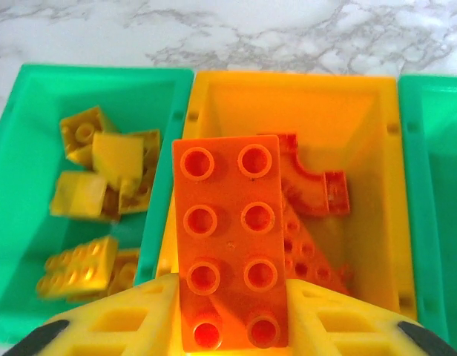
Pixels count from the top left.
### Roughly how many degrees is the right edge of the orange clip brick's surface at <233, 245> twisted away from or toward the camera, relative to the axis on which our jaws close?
1° away from the camera

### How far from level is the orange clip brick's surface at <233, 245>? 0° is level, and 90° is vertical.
18°

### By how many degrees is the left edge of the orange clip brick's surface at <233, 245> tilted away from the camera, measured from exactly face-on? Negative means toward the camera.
0

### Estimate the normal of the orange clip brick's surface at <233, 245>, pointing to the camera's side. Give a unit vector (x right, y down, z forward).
[-0.02, -0.04, -1.00]

